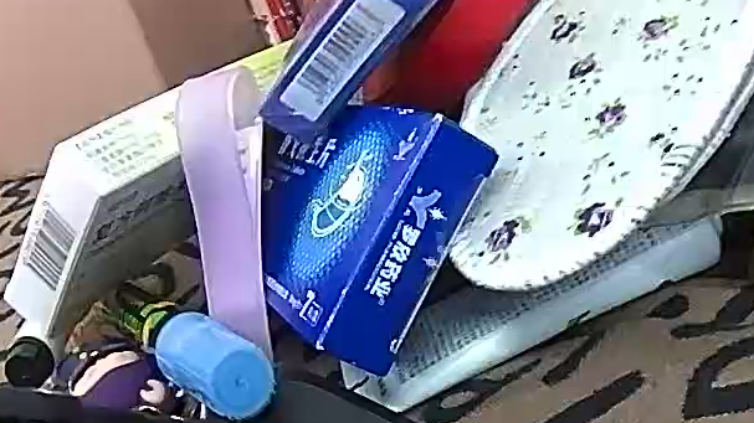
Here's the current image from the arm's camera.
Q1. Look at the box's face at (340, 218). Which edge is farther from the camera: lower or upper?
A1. upper

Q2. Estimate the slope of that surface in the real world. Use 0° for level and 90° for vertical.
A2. 34 deg

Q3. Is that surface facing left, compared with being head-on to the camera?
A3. yep

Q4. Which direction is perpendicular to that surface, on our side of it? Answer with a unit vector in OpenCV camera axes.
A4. (-0.73, -0.40, -0.55)

